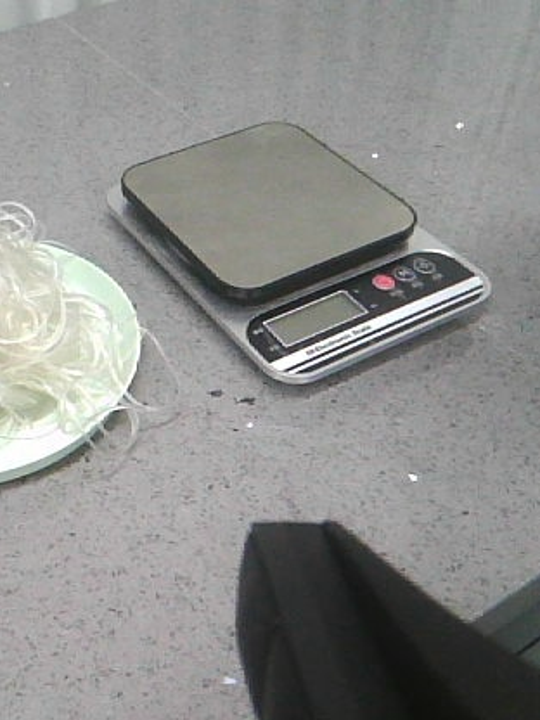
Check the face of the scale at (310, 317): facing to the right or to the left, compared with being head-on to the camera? To the right.
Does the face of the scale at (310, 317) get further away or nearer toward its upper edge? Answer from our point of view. Further away.
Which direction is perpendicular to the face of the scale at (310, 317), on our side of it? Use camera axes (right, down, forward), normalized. (0.17, -0.64, -0.75)
